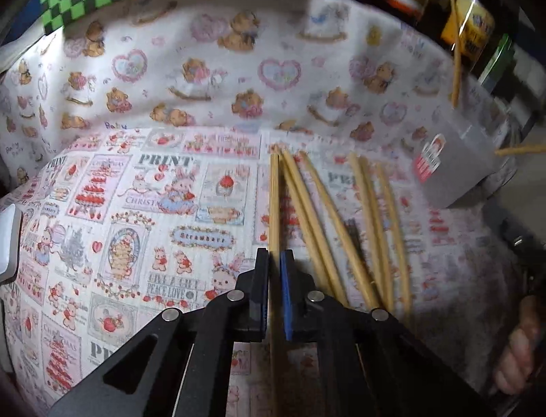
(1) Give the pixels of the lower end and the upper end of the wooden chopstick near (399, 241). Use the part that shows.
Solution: (408, 322) and (378, 162)
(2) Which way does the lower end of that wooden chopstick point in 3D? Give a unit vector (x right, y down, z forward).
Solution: (-0.06, 0.86, -0.51)
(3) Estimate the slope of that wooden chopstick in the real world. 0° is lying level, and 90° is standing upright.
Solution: 0°
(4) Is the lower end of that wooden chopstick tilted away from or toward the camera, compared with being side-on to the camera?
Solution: Toward
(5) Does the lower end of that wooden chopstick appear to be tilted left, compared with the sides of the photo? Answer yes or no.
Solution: No
